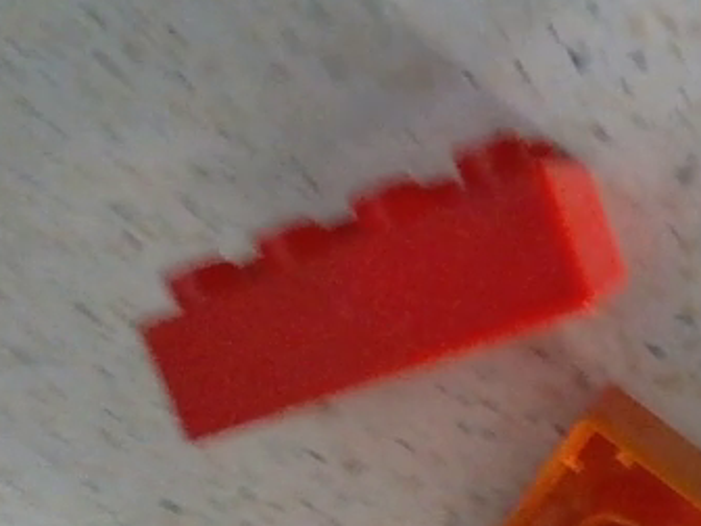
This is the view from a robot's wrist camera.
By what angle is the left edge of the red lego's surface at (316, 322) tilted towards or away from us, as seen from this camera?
Away by 28 degrees
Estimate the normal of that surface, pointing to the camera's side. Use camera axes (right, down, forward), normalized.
x=-0.43, y=0.05, z=-0.90
